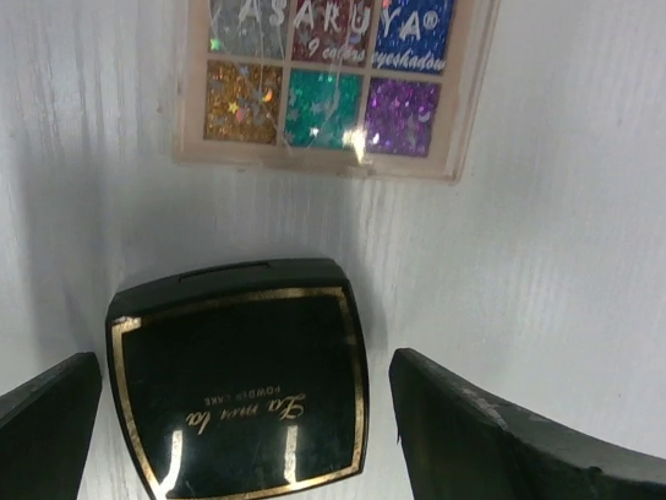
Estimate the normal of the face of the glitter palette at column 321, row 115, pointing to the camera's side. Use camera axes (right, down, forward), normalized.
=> [0.25, 0.24, -0.94]
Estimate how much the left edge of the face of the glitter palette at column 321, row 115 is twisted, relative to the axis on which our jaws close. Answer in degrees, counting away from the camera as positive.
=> -6
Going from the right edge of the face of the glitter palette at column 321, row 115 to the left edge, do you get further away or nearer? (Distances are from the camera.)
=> Nearer.
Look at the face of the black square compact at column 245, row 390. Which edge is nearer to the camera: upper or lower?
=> The upper edge.
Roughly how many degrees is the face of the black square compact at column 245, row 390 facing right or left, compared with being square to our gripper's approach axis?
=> 7° right.
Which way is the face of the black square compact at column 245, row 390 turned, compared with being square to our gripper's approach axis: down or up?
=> Up.
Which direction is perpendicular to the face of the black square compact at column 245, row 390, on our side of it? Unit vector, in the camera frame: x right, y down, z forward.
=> [0.25, 0.27, -0.93]
